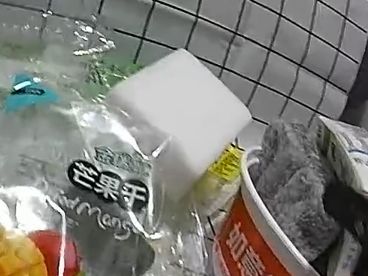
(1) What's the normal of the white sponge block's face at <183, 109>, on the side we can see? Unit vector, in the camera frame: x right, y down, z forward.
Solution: [0.56, -0.59, -0.58]
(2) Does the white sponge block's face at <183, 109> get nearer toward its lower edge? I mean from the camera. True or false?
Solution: True
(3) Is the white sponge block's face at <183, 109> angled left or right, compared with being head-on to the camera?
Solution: Right
